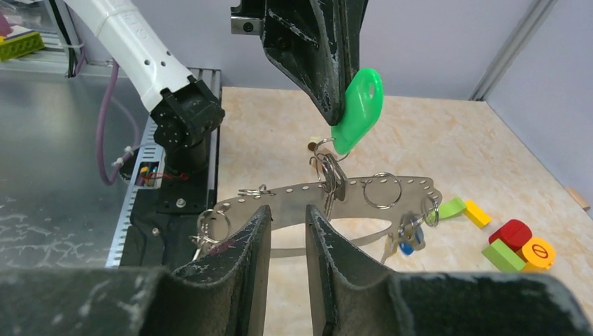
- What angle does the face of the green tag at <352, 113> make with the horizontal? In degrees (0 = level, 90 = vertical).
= 90 deg
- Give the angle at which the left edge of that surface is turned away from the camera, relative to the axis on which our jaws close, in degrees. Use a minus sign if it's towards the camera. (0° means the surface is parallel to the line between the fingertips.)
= 74
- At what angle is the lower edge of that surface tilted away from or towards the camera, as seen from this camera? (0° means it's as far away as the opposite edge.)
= Away from the camera by 2 deg
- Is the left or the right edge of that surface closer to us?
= The right edge
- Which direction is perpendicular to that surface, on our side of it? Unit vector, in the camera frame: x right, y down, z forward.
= x=-0.96, y=0.08, z=-0.28
